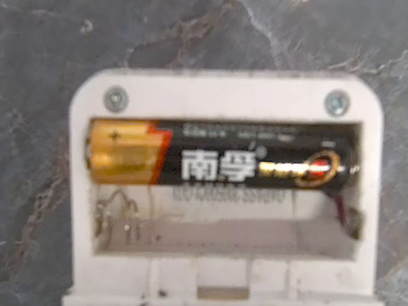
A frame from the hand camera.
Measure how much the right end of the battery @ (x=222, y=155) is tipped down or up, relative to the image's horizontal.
down by 3 degrees

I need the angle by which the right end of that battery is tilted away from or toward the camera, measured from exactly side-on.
away by 3 degrees

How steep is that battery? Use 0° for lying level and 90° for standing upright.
10 degrees

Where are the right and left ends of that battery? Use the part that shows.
(x=358, y=161) and (x=88, y=149)

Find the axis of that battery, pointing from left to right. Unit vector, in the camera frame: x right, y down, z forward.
x=1.00, y=0.04, z=0.01

